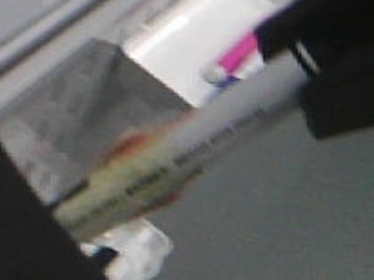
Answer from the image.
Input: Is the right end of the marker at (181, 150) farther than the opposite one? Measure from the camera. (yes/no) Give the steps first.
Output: Ends: right (302, 69); left (64, 229)
Axis, left to right (right, down, forward): [0.79, -0.55, -0.26]
Result: No
